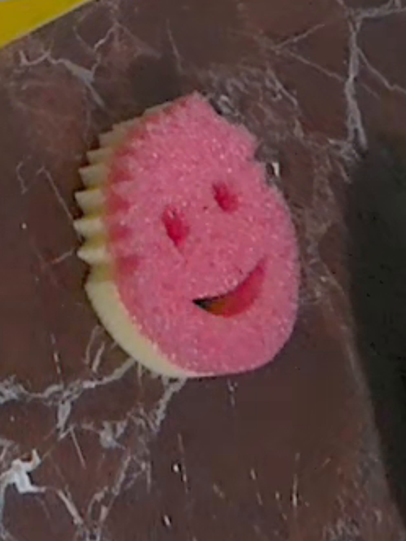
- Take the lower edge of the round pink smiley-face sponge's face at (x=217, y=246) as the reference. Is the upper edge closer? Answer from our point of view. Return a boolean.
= False
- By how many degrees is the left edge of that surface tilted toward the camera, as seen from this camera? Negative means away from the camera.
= 41
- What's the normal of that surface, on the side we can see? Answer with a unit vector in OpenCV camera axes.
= [0.64, -0.13, -0.76]
